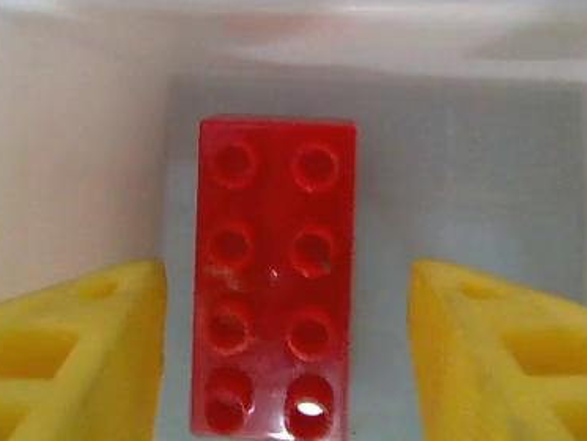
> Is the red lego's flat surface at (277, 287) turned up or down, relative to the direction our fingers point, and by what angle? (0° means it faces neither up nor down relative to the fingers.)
Up by 30 degrees
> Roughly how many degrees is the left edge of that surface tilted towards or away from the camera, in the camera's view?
Away from the camera by 3 degrees
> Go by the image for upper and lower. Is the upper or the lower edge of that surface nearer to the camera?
The upper edge
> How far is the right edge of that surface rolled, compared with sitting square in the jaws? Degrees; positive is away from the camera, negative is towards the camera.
-2
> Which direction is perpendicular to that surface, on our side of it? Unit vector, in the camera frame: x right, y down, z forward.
x=-0.02, y=0.19, z=-0.98
